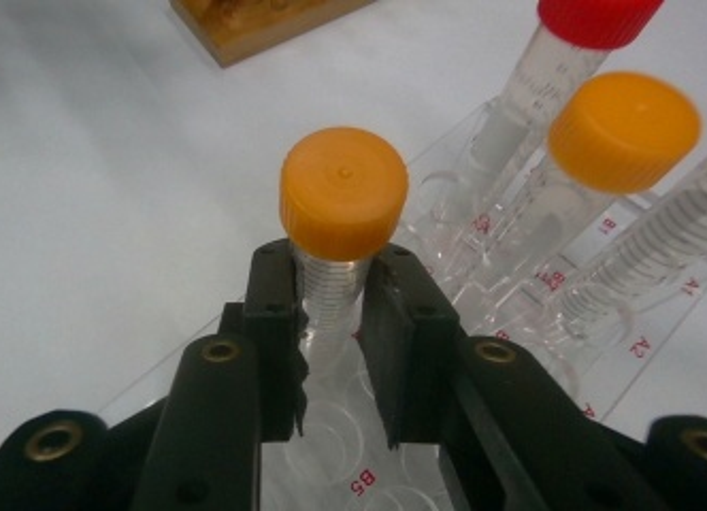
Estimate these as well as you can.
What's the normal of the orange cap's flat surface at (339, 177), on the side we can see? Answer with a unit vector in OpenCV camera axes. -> (0.12, -0.40, -0.91)
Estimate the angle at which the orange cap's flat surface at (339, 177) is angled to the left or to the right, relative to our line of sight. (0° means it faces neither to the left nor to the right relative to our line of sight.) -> 6° right
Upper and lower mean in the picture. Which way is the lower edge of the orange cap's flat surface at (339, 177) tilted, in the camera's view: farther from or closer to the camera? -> Closer
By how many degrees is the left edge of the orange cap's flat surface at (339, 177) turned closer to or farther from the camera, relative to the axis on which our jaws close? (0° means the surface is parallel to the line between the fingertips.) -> 1° farther
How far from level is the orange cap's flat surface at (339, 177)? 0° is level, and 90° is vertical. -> 4°
